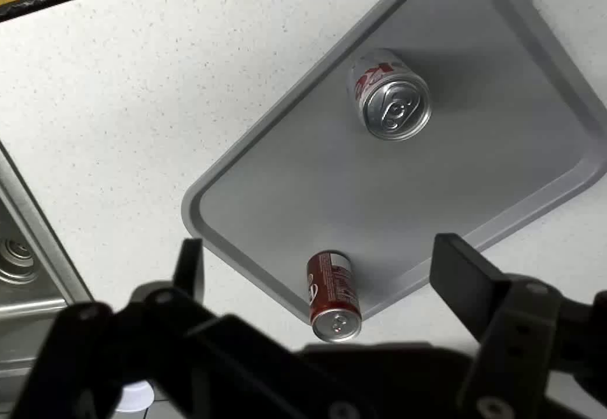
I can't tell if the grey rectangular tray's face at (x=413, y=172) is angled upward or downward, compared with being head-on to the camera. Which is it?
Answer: Down.
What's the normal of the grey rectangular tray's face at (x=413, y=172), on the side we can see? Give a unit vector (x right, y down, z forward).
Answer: [0.03, 0.52, -0.85]
